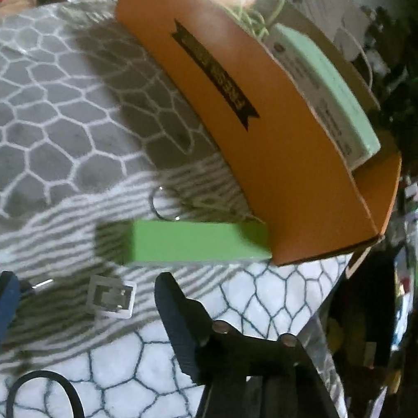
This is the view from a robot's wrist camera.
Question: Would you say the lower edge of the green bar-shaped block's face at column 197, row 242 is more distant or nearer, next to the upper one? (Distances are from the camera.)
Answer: Nearer

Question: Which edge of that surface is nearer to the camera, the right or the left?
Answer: Left

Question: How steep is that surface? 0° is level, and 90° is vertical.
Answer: 1°

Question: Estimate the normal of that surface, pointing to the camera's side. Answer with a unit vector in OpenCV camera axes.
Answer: [0.49, -0.28, -0.83]

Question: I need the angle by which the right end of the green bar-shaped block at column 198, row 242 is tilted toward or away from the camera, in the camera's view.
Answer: 31° away

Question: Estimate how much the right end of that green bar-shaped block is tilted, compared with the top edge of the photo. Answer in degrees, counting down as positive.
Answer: 0

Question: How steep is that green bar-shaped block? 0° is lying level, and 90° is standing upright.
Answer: 0°

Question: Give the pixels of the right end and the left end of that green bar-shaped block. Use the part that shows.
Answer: column 271, row 241 and column 124, row 242

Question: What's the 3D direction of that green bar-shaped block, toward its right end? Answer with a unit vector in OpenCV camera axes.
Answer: [0.87, 0.04, 0.50]

